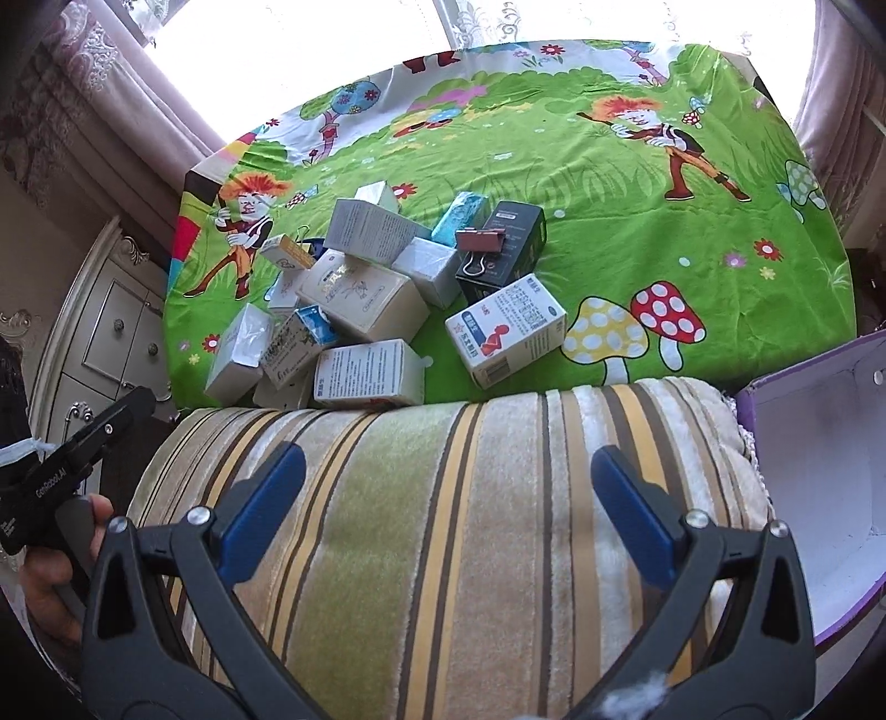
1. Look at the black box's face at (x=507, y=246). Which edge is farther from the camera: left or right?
left
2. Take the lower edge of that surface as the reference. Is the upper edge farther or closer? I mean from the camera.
farther
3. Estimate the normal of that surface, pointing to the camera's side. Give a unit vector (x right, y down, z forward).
[-0.30, -0.39, -0.87]
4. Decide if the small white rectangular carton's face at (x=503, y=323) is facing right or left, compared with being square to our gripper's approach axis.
left
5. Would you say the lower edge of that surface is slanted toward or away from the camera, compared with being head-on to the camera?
toward
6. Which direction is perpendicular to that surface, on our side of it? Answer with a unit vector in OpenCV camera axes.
[-0.30, -0.39, -0.87]
